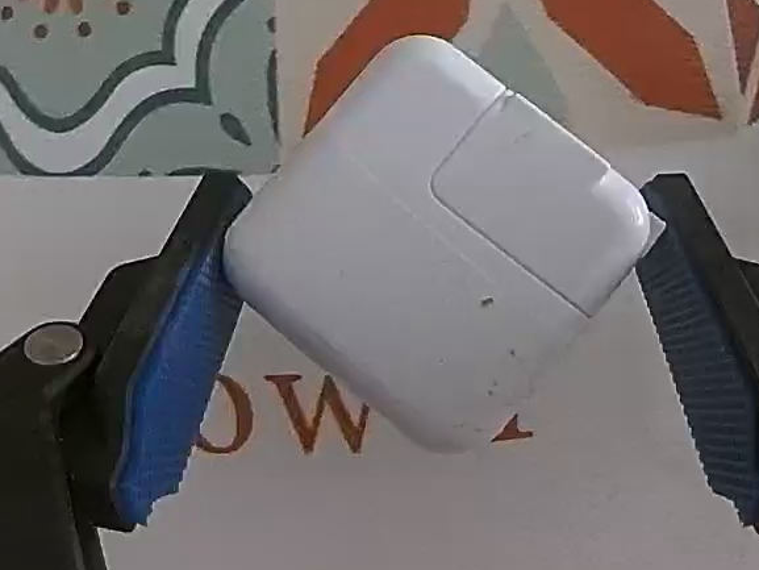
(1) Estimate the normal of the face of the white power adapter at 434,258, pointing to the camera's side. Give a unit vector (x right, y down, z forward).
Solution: x=-0.08, y=0.06, z=-0.99
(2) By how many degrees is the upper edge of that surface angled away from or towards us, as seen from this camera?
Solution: 2° towards.
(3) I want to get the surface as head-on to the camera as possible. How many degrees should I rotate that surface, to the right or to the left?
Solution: Turn it 1° right.
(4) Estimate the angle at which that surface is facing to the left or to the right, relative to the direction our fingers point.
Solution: 1° left.
